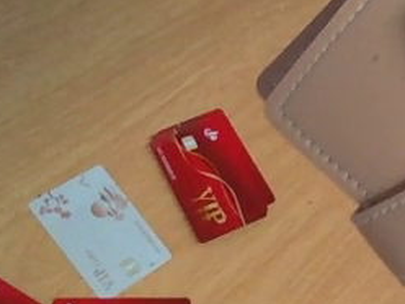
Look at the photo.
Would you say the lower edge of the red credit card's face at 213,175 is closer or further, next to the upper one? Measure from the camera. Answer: closer
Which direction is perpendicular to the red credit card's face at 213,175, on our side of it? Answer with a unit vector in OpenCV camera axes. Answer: (0.09, -0.44, -0.89)
